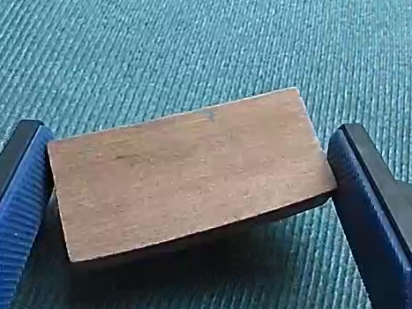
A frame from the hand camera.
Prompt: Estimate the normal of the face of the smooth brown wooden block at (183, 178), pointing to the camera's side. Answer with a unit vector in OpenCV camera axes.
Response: x=0.10, y=-0.38, z=-0.92

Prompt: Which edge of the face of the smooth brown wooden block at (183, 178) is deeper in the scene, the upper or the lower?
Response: upper

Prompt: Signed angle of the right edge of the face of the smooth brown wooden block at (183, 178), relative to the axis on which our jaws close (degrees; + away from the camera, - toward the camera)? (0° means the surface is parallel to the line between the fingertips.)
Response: 4

